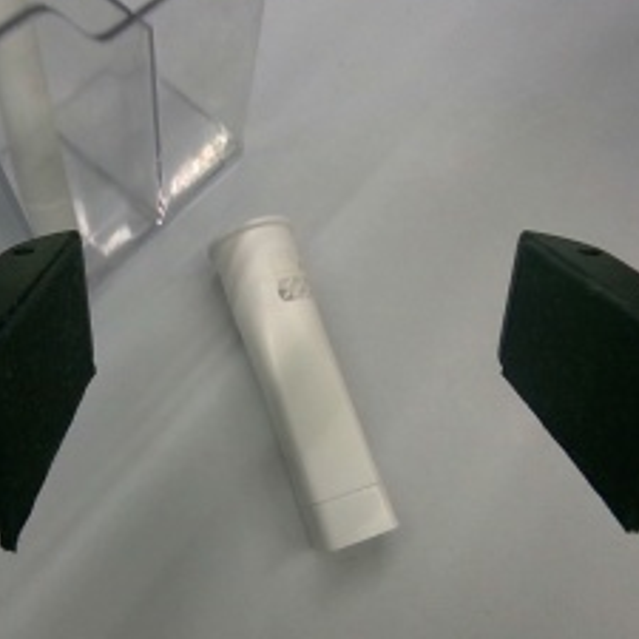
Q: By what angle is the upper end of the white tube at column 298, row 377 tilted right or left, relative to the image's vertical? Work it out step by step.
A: Ends: upper column 242, row 224; lower column 358, row 541
Result: left by 20 deg
